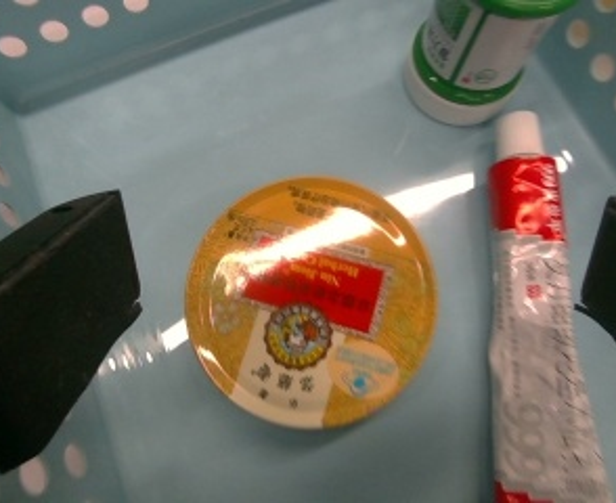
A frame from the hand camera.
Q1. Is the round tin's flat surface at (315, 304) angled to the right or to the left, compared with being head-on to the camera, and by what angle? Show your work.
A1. Normal (right, down, forward): (-0.04, -0.25, -0.97)
Result: To the left by 2°

